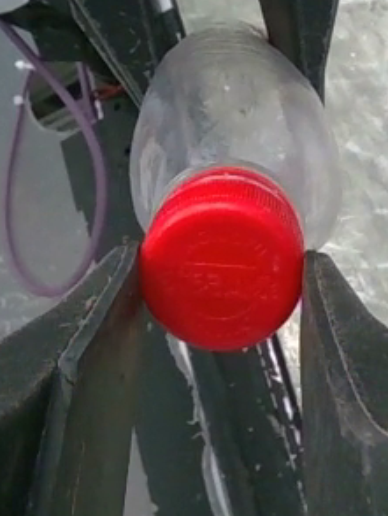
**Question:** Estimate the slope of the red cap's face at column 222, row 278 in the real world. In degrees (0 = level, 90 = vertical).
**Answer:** 42 degrees

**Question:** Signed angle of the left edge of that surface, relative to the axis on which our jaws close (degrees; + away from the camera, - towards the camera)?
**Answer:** -1

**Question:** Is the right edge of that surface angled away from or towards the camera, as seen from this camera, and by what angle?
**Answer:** towards by 2 degrees

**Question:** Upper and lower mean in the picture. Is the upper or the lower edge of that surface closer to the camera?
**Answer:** upper

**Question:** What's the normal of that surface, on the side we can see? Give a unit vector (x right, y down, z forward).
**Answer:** [-0.06, 0.45, -0.89]

